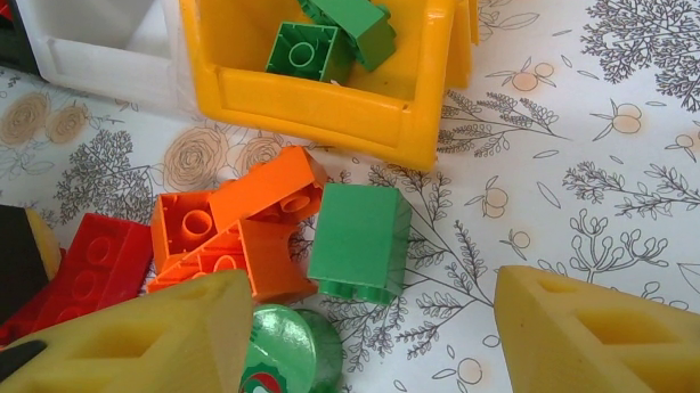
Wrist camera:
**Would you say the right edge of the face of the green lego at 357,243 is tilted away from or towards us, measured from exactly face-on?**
Towards us.

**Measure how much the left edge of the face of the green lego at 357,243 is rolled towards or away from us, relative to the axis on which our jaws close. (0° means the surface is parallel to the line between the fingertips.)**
Away from us by 13°.

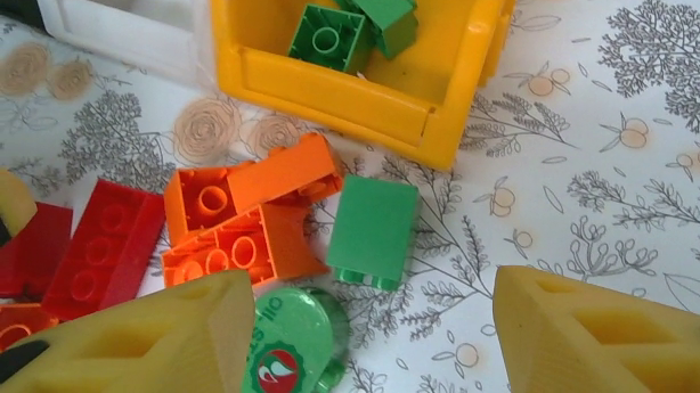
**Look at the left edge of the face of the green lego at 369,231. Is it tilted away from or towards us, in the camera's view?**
Away from us.

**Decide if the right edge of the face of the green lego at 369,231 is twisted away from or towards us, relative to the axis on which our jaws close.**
Towards us.

